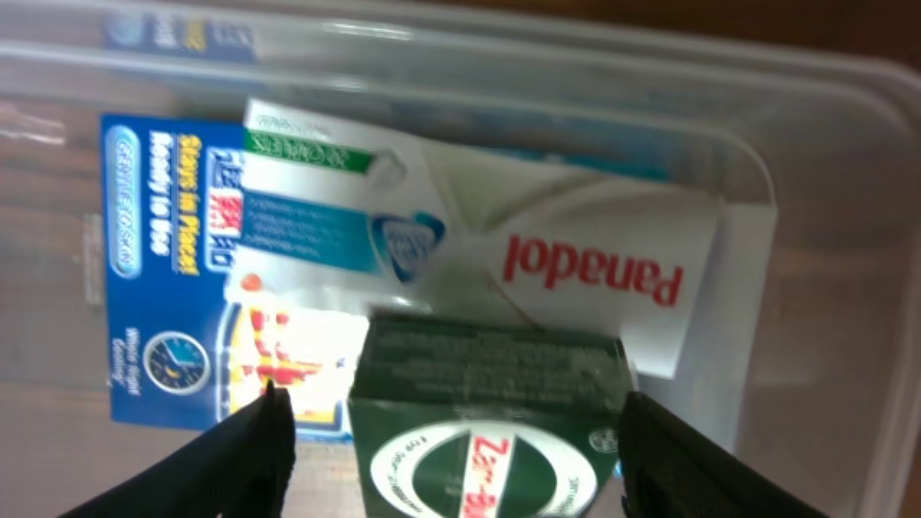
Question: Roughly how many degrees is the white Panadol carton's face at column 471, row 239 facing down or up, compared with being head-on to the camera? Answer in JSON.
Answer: {"direction": "down", "degrees": 5}

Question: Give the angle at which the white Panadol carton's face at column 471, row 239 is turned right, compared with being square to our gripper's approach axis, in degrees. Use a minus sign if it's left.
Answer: 1

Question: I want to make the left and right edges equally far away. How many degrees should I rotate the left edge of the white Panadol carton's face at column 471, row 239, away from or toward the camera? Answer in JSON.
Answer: {"turn": "away", "degrees": 2}

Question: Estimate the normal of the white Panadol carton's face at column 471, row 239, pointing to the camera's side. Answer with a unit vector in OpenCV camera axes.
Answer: x=0.02, y=0.12, z=-0.99

